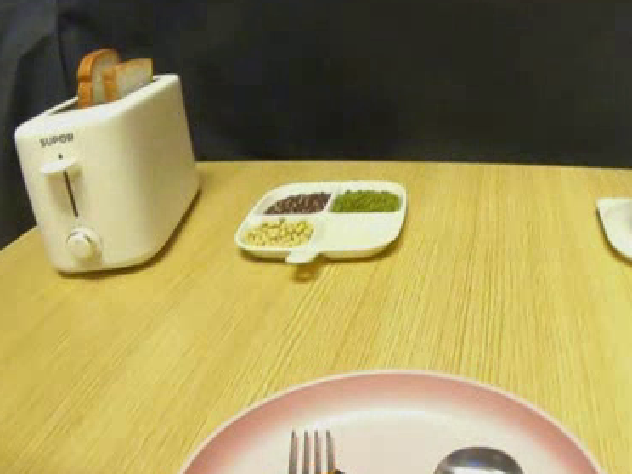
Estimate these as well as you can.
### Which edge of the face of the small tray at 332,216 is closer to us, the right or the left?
right

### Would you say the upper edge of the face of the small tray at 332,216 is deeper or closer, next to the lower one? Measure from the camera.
deeper

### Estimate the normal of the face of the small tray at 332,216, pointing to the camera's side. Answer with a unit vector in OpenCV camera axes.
x=-0.12, y=-0.88, z=-0.46

